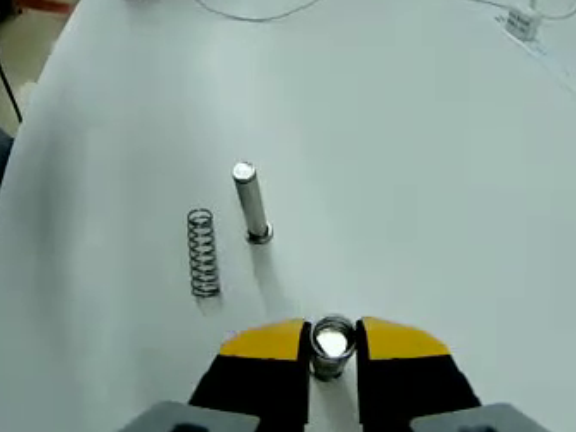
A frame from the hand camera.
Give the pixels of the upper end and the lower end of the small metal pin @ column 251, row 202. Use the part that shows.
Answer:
column 241, row 162 and column 262, row 243
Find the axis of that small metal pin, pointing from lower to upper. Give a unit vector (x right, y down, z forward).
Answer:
x=-0.08, y=-0.54, z=-0.84
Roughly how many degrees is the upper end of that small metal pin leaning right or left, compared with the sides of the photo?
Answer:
15° left.
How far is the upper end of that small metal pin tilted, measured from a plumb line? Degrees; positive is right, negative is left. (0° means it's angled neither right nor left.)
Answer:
-1
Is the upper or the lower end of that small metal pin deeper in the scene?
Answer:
Lower.
